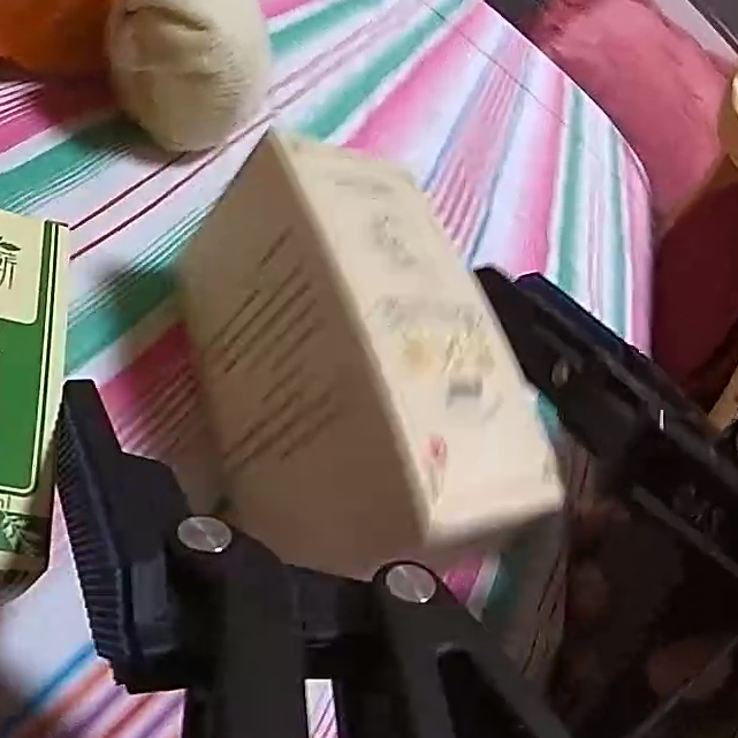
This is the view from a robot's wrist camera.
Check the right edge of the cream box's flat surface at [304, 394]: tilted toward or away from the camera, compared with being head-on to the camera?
Toward
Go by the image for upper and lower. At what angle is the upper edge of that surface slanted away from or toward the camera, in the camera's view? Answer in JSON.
{"direction": "away", "degrees": 2}
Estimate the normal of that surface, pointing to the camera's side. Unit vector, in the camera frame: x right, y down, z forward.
[-0.68, -0.03, -0.74]
